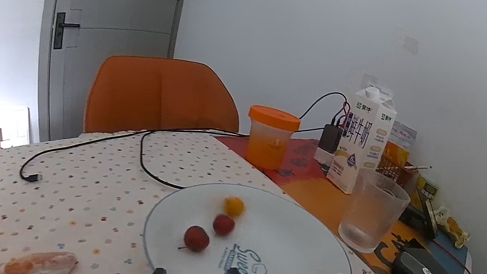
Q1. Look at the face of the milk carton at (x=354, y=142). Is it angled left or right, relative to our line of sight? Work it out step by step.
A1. Normal (right, down, forward): x=-0.88, y=-0.09, z=-0.47
Result: left

